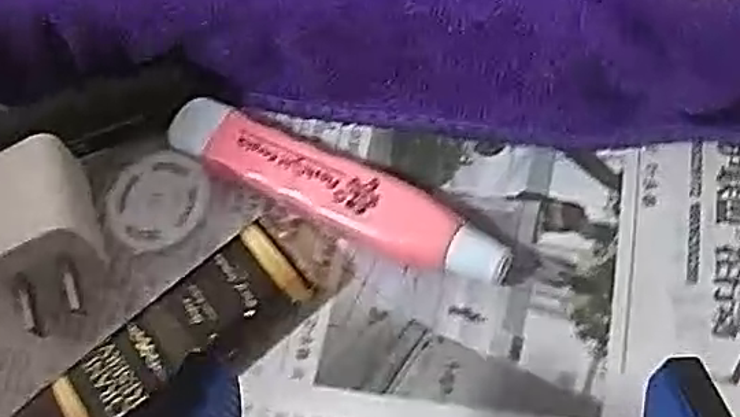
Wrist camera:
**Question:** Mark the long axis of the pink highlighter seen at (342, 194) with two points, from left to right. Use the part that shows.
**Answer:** (175, 116) and (511, 270)

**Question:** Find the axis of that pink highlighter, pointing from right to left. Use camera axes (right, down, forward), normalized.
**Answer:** x=-0.85, y=-0.39, z=0.37

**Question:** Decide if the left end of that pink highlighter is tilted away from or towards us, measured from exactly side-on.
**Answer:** Away from us

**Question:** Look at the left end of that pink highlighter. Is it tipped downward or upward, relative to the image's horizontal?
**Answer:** Upward

